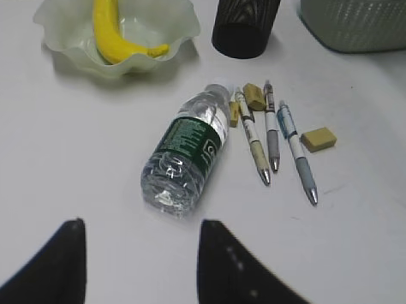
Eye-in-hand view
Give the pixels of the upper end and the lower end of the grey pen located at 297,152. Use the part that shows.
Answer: 279,101 and 316,204
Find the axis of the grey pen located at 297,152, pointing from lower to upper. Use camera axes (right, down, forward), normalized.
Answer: (-0.12, -0.76, 0.64)
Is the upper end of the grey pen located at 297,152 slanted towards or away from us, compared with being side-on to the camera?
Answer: away
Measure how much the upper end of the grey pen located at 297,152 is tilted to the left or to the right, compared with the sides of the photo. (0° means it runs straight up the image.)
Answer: left by 20 degrees
